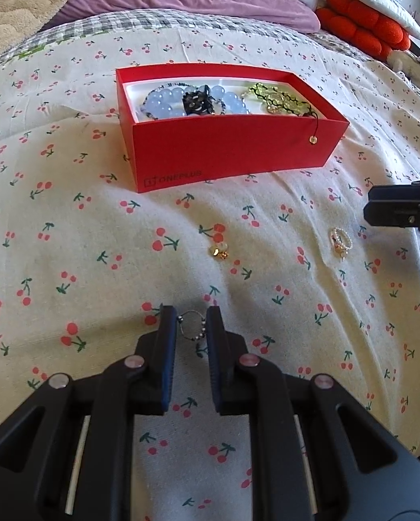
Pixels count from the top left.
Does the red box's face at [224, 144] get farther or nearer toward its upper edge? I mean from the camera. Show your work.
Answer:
Normal (right, down, forward): [0.35, 0.86, -0.37]
Result: Nearer
